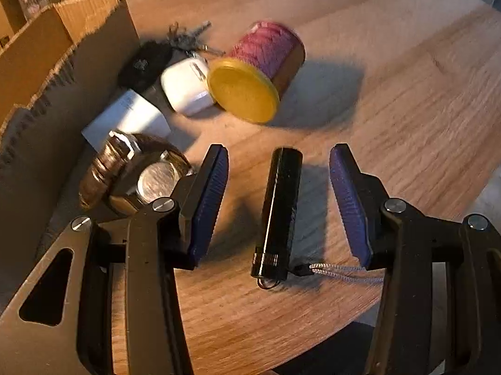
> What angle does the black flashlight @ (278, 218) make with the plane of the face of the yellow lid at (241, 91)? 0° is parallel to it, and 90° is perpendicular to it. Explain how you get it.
Ends: lower (267, 288); upper (288, 147)
Axis, upper to lower (right, down, forward): [-0.19, 0.91, -0.36]
Other normal: [-0.46, 0.81, -0.37]
Result: 73 deg
